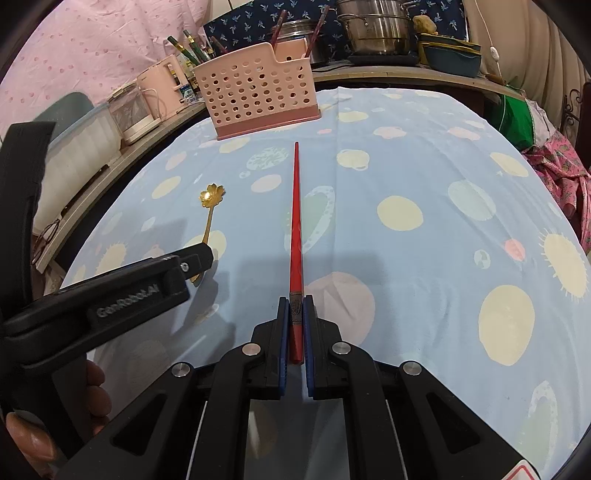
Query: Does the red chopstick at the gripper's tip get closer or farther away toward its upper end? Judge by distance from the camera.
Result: farther away
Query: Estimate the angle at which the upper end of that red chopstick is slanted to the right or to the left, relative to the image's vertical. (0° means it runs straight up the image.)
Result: 0 degrees
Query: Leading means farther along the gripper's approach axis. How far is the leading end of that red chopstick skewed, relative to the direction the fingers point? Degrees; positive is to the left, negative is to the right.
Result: 0
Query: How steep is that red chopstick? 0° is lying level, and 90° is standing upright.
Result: 0 degrees
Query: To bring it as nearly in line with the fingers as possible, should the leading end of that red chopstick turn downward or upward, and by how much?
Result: turn it downward by 35 degrees
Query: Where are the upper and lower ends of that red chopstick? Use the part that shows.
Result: (296, 141) and (296, 364)
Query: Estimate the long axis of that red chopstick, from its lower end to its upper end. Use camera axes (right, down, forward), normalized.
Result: (0.00, -0.73, 0.68)
